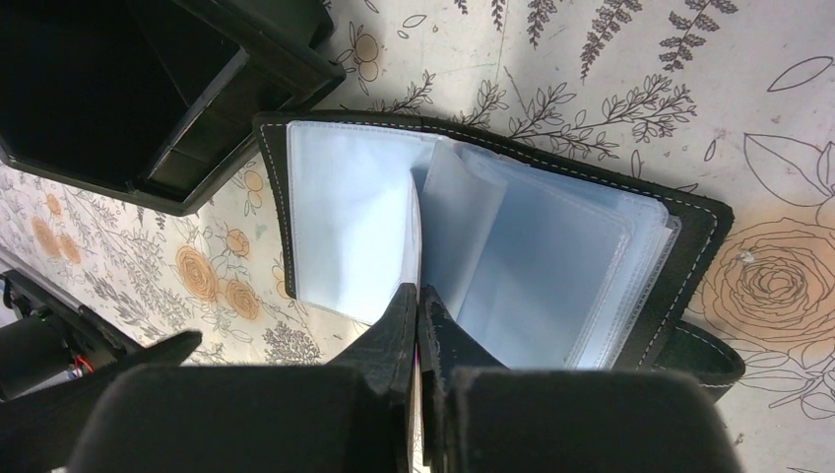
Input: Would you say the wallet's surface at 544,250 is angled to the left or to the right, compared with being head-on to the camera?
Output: Left
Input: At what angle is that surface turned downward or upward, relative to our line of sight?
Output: Down by 25°
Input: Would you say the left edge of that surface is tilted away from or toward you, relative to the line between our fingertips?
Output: Away
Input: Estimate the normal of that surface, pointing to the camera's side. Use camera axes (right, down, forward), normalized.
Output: x=-0.39, y=0.39, z=-0.83
